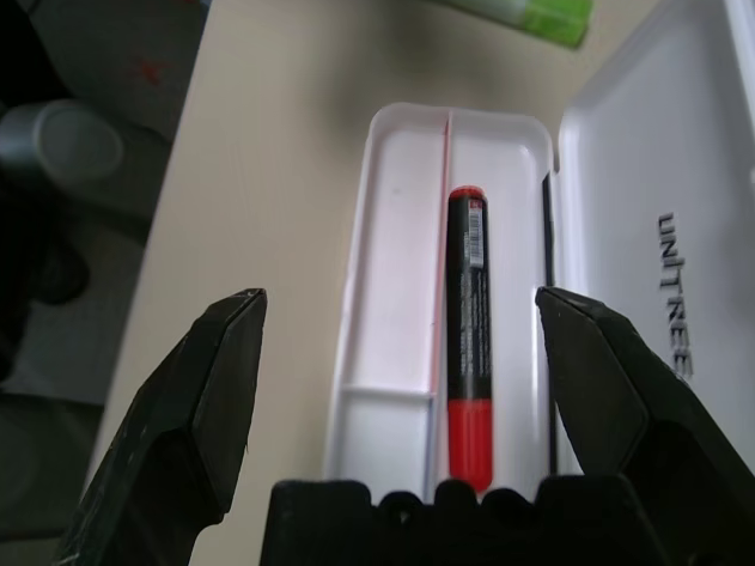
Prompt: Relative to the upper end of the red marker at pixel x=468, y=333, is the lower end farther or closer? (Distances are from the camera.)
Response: closer

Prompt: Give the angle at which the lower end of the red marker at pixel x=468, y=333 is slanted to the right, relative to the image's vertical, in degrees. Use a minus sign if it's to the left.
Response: 1

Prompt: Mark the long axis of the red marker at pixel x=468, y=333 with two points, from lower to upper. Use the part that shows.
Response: x=471, y=490 and x=465, y=187

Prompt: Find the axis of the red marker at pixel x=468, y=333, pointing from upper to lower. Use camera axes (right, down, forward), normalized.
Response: x=-0.05, y=0.93, z=-0.36

